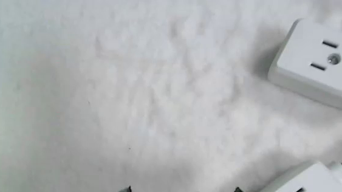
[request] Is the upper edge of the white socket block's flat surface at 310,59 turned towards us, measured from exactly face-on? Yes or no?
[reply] No
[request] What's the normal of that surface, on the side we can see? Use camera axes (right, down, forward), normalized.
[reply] [-0.16, -0.31, -0.94]
